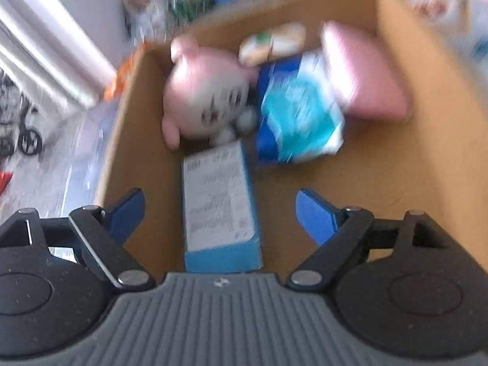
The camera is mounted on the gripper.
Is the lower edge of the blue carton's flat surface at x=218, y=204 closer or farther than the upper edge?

Closer.

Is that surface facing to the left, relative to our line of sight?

Yes.

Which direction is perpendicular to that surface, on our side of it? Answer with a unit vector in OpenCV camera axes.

[-0.33, -0.46, -0.82]

